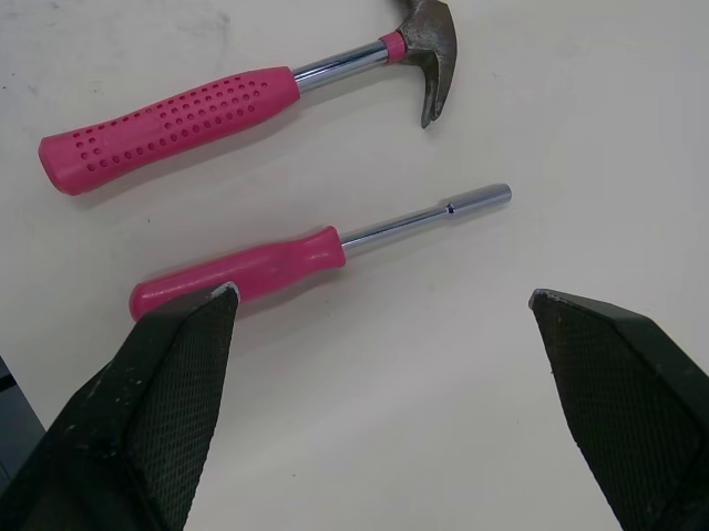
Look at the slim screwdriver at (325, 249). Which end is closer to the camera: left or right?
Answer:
the left end
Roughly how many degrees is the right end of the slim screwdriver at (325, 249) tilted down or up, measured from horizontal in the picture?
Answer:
up by 16 degrees
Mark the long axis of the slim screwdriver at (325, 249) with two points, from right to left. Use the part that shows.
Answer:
(511, 194) and (129, 307)
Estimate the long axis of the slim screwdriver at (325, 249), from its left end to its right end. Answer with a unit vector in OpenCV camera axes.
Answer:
(0.91, -0.29, 0.31)
